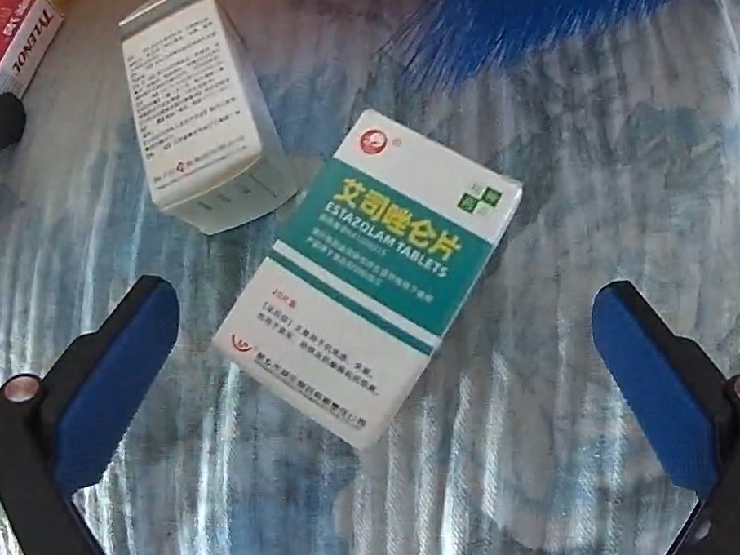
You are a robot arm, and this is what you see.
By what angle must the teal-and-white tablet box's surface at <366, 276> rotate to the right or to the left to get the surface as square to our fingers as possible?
Turn it 8 deg right.

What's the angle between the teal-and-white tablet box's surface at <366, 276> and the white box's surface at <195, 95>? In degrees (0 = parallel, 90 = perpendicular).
1 deg.

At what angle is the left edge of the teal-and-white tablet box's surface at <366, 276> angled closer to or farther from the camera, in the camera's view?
8 deg farther.

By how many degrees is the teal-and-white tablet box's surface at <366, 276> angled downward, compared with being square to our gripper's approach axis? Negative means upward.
-35

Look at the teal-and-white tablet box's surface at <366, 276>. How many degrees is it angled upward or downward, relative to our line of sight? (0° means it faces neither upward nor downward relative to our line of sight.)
4 deg up.

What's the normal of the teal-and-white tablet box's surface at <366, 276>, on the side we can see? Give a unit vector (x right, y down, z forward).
x=-0.13, y=-0.07, z=-0.99

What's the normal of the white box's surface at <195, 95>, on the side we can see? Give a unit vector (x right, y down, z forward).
x=-0.14, y=-0.09, z=-0.99

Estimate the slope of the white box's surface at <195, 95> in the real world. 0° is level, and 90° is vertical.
1 deg.

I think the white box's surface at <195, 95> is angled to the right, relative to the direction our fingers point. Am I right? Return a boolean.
False

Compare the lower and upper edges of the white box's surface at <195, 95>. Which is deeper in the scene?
Upper.

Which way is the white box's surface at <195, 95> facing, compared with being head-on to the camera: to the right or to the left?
Left.

